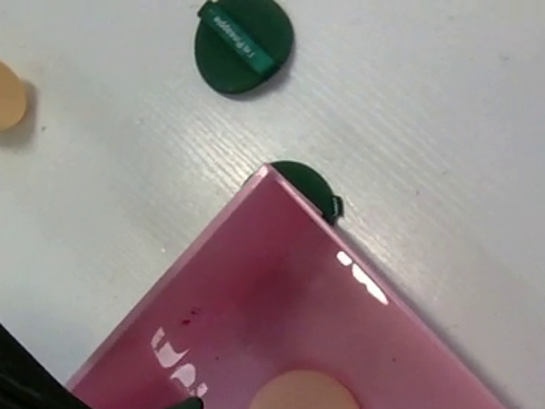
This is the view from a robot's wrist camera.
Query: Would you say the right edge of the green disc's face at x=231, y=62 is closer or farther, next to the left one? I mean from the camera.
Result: closer
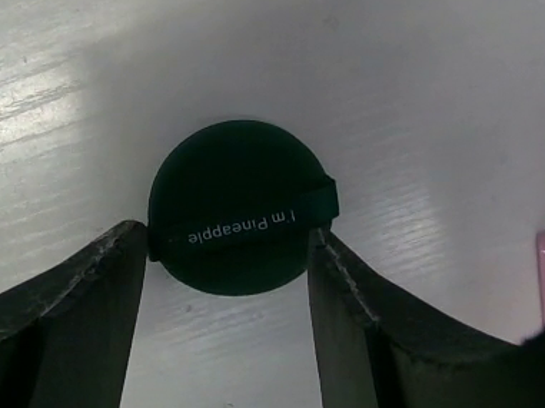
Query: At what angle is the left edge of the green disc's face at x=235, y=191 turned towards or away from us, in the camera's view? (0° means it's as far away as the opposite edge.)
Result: 2° towards us
